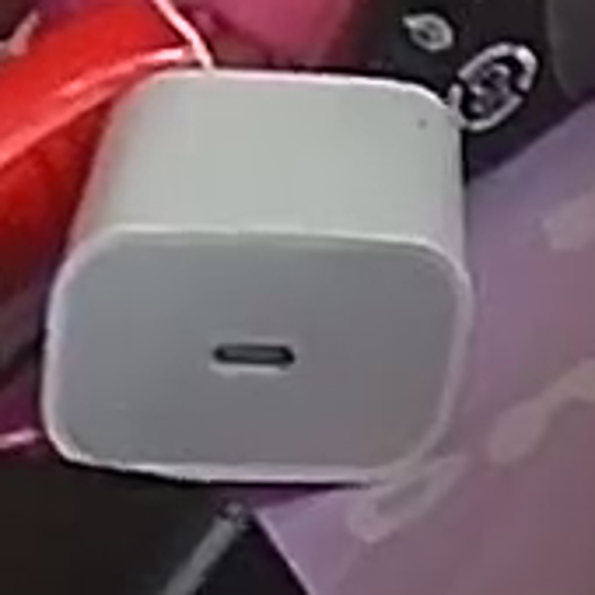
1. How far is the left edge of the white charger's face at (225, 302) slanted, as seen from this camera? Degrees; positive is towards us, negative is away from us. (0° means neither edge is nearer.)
-5
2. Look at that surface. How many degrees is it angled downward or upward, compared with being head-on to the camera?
Down by 23°
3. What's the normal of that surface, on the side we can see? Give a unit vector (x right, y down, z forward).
(-0.05, 0.40, -0.92)
